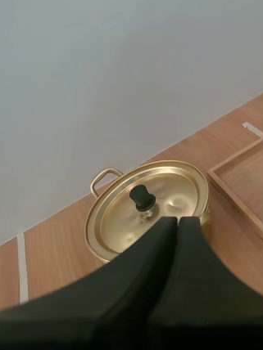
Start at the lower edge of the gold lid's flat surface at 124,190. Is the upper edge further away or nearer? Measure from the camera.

Further away

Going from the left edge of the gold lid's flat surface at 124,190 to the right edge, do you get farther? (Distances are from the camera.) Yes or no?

No

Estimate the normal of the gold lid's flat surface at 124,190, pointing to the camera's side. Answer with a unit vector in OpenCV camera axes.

[-0.45, -0.71, -0.54]

